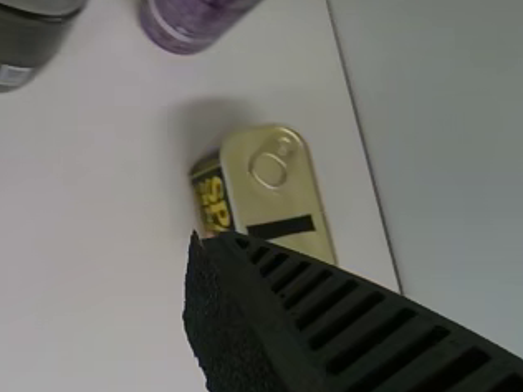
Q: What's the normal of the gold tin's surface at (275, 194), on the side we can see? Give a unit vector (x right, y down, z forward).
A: x=0.46, y=-0.16, z=-0.88
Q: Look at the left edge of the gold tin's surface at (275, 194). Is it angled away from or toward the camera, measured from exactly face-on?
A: toward
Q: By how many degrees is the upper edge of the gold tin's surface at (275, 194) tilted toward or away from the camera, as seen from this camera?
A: 11 deg away
